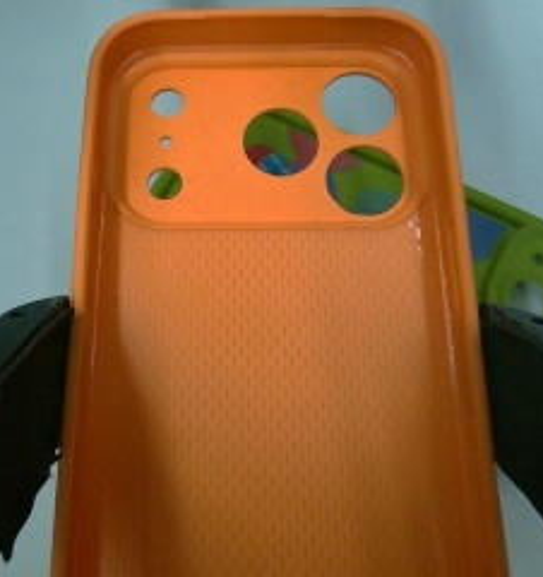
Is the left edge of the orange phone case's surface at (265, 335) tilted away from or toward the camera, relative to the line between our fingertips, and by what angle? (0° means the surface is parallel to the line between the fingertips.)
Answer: away from the camera by 1°
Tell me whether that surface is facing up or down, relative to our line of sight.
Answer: up
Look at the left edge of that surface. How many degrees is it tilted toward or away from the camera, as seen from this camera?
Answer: toward the camera by 4°
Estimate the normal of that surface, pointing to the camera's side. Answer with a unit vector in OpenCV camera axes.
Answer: [0.08, -0.27, -0.96]
